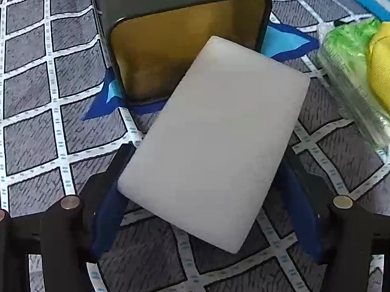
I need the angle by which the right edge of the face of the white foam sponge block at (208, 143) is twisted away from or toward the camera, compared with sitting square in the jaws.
Away by 2 degrees
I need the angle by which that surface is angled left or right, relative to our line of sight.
Right by 4 degrees
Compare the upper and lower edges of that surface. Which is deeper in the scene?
Upper
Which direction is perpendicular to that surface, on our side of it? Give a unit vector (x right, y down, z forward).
[0.02, -0.29, -0.96]
